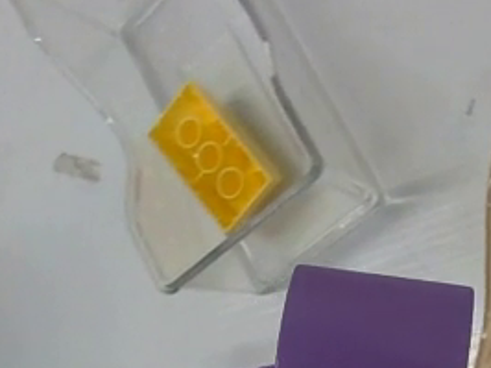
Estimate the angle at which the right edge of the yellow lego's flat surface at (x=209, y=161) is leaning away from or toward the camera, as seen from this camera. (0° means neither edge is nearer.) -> toward by 32°
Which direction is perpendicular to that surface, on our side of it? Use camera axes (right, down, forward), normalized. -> (-0.49, -0.20, -0.85)
